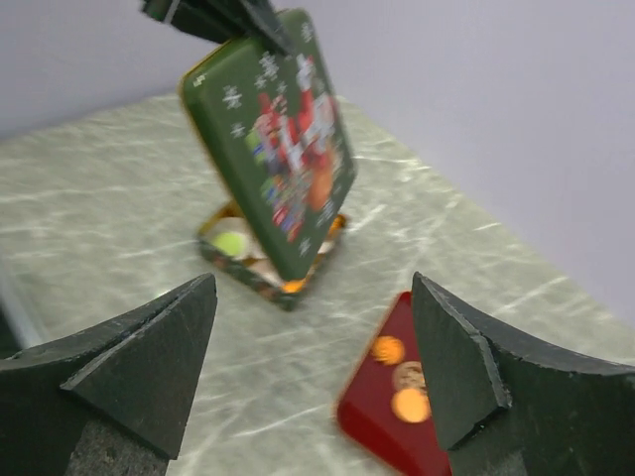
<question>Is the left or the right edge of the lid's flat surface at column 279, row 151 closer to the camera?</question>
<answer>the left edge</answer>
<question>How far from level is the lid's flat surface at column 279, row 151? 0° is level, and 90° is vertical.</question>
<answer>56 deg</answer>
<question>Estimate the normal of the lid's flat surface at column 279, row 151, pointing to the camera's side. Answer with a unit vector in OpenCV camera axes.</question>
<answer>[0.86, 0.00, -0.50]</answer>
